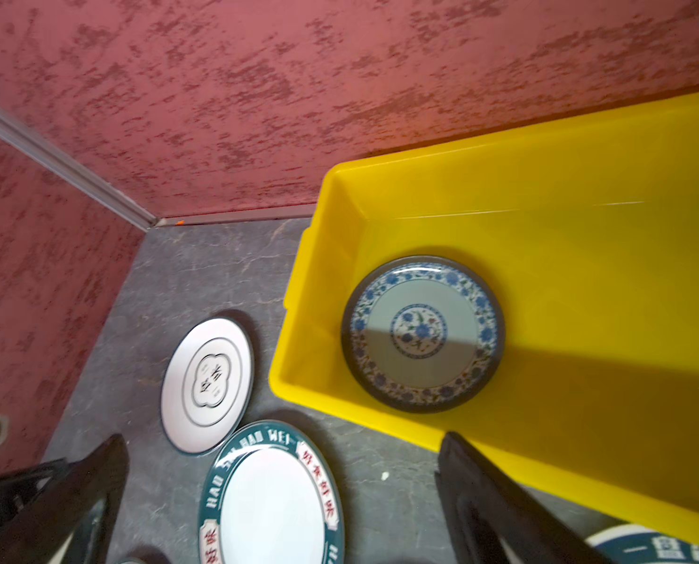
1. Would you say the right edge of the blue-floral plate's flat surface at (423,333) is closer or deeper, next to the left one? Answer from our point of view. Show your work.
Normal (right, down, forward): x=-0.37, y=-0.41, z=-0.83
Result: closer
